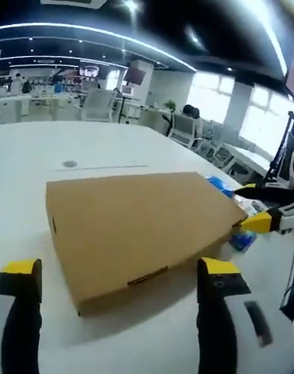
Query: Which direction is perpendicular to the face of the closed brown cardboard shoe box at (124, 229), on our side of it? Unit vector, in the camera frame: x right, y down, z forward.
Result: (0.27, -0.82, -0.51)
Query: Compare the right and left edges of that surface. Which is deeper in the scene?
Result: Right.
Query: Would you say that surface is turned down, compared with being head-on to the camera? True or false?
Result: False.
